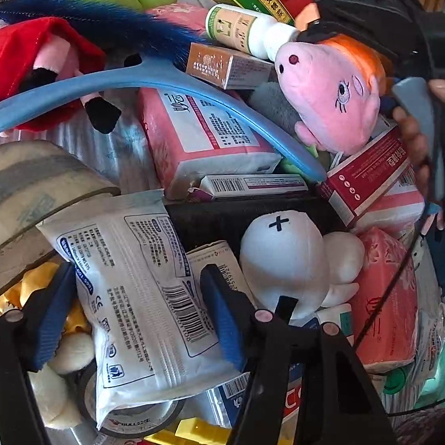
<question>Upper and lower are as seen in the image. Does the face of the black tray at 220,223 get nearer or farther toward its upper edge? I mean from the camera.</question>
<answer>Farther.</answer>
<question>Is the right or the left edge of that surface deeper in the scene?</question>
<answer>Right.</answer>
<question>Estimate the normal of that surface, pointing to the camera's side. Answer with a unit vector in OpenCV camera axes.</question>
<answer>x=0.37, y=-0.47, z=-0.80</answer>
